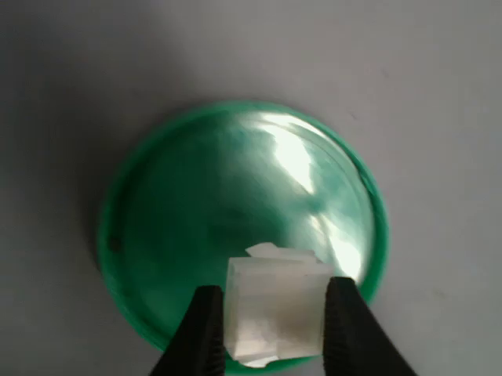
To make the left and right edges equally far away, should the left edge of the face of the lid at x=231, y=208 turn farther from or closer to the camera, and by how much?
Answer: Turn it 3° farther from the camera.
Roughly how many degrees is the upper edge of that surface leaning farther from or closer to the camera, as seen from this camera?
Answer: 19° closer to the camera.
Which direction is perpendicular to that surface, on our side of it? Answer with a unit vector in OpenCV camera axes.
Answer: x=0.09, y=0.28, z=-0.95
